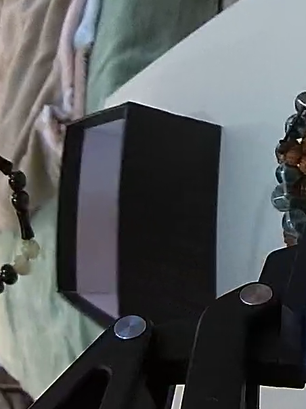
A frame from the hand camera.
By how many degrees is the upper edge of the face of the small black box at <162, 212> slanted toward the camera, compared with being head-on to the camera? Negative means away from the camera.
3

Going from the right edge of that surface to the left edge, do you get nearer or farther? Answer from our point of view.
nearer

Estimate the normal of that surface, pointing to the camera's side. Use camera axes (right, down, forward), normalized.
x=0.49, y=0.03, z=-0.87

